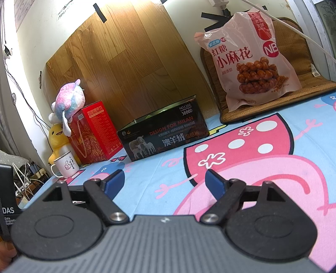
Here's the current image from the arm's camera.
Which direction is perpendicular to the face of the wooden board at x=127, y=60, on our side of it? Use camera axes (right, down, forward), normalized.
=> (-0.30, 0.43, -0.85)
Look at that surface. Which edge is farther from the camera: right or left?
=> left
